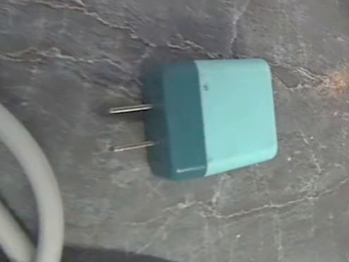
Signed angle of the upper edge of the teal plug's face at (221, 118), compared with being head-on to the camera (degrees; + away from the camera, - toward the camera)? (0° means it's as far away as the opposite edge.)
1
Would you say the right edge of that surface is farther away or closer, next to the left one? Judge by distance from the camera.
farther away
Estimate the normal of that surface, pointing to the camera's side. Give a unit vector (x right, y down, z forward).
[0.35, 0.01, -0.94]
